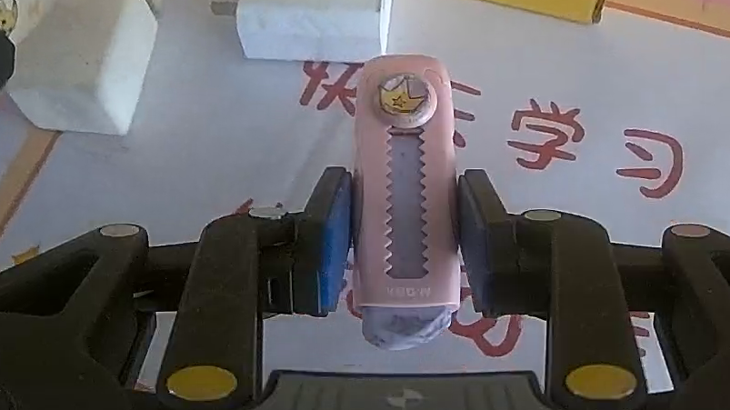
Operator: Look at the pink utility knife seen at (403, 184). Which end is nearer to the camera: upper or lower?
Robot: Lower.
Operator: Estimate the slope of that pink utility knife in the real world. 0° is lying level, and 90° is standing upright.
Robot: 8 deg.
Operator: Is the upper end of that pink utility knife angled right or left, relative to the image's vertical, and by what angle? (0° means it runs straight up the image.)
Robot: 0 deg.
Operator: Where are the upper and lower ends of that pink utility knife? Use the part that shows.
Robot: (404, 55) and (402, 311)
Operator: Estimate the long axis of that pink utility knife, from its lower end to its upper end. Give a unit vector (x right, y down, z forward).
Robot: x=0.03, y=-0.96, z=0.27
